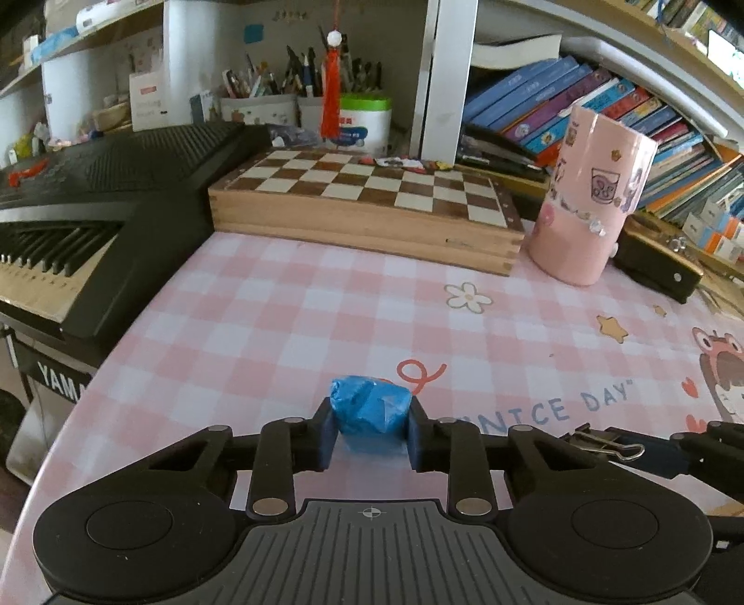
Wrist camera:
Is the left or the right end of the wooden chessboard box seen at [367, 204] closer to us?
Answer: right
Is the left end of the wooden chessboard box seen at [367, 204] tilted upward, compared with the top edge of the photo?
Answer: yes
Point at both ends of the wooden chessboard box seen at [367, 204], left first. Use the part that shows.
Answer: [209, 187] and [523, 238]
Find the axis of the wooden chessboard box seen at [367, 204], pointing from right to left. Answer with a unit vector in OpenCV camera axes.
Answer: x=-0.97, y=-0.20, z=0.11
